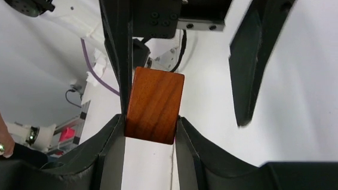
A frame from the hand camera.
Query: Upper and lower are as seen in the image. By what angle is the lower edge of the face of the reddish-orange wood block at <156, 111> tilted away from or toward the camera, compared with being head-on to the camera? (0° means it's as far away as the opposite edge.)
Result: 2° toward
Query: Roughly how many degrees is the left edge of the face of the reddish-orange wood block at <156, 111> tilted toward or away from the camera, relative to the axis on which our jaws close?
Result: 1° away
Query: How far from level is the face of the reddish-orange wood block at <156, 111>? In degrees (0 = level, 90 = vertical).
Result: 52°
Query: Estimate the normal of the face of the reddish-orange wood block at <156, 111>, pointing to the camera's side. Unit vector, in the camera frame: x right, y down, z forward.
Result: x=0.05, y=-0.10, z=-0.99
